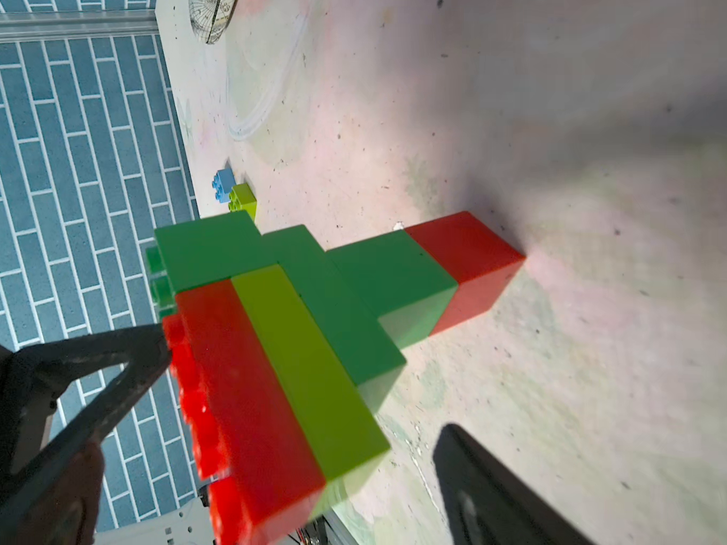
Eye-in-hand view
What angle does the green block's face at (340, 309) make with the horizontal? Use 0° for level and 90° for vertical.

89 deg

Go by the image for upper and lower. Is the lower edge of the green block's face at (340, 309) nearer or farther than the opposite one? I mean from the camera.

nearer

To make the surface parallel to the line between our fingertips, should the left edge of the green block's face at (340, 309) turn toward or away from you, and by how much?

turn it away from me by 6 deg

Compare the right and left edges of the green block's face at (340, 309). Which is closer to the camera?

left

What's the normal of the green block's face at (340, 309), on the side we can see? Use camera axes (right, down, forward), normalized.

[0.31, -0.63, -0.72]

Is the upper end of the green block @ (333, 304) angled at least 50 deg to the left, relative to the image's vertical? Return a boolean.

false

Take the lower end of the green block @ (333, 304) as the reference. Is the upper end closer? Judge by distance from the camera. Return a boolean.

false

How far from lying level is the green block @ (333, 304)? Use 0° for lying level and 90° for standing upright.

5 deg

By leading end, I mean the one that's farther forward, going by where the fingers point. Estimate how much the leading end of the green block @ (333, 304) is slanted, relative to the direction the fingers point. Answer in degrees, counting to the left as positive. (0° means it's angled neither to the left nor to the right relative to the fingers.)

31

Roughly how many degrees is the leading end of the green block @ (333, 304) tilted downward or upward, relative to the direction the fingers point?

up by 23 deg

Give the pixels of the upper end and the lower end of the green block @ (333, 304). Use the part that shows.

(277, 224) and (398, 394)

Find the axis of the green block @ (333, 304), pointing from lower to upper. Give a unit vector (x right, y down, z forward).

[-0.60, -0.71, 0.36]

